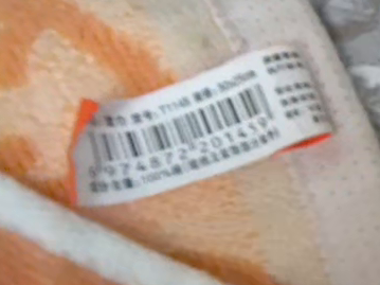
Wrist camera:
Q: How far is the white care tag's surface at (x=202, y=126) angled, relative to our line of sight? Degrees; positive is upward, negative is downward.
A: 17
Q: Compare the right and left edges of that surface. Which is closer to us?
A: Right
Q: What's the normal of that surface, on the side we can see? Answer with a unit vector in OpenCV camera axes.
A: (-0.35, -0.26, -0.90)
